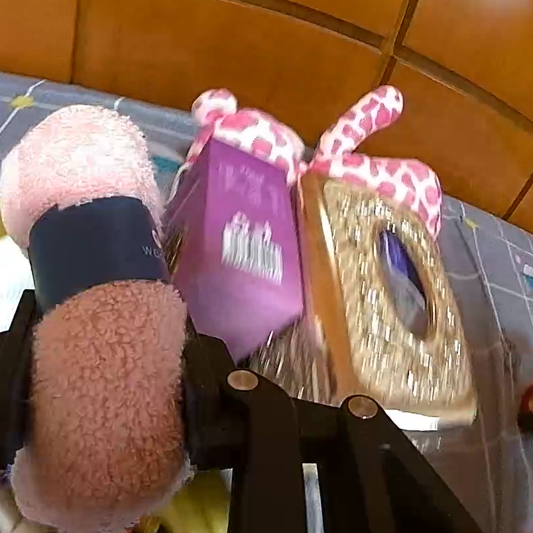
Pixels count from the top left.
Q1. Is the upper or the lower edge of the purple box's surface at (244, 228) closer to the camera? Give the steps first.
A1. Normal (right, down, forward): (0.54, -0.56, -0.63)
Result: The lower edge

